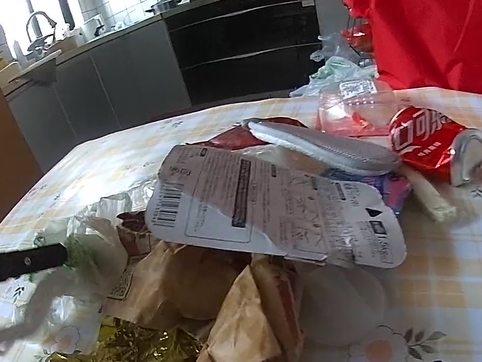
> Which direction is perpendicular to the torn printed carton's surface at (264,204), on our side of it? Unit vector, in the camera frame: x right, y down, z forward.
[0.26, -0.83, -0.49]
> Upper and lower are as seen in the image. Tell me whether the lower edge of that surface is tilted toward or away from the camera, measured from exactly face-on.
toward
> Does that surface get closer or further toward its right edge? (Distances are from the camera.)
further
